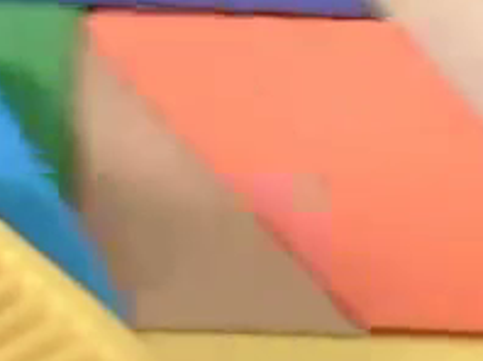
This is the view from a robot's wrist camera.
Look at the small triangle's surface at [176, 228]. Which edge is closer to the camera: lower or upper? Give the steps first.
Normal (right, down, forward): x=0.25, y=0.25, z=-0.94
Result: Upper
